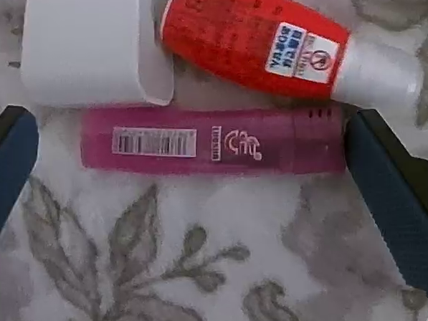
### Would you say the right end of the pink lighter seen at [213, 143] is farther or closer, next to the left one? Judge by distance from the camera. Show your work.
Ends: right [345, 142]; left [81, 135]
Axis, left to right (right, down, forward): (0.98, 0.04, -0.21)
Result: closer

